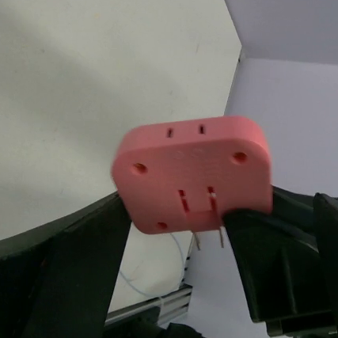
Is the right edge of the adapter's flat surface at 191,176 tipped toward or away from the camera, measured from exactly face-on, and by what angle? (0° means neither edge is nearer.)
toward by 1 deg

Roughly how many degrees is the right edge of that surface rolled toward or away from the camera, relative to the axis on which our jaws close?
away by 6 deg

